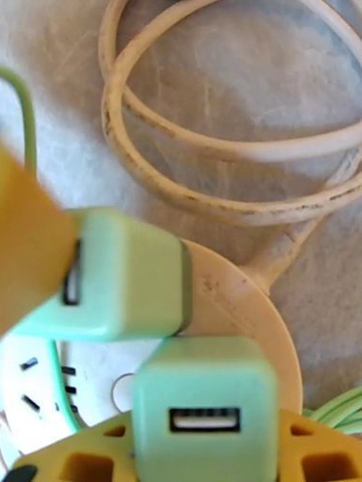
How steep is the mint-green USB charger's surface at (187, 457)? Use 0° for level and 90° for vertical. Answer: 11°
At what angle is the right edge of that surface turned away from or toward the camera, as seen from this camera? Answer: Toward by 2°
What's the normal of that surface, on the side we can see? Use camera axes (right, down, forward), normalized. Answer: x=-0.05, y=-0.18, z=-0.98
